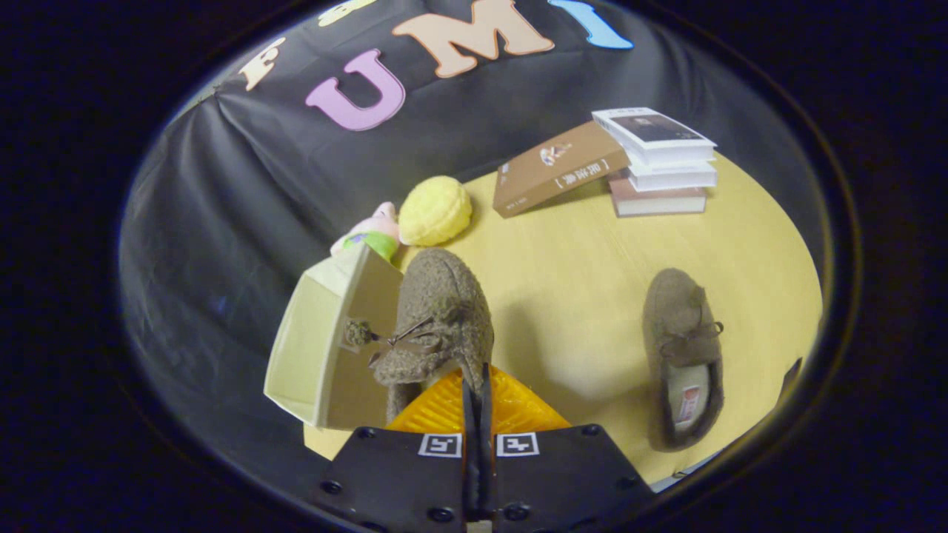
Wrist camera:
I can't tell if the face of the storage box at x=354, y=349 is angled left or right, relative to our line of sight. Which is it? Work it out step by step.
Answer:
Normal (right, down, forward): x=0.89, y=-0.26, z=-0.36
Result: Right
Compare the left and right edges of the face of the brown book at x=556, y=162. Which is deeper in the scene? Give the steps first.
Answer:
Normal (right, down, forward): x=-0.70, y=-0.45, z=-0.56
Result: The left edge
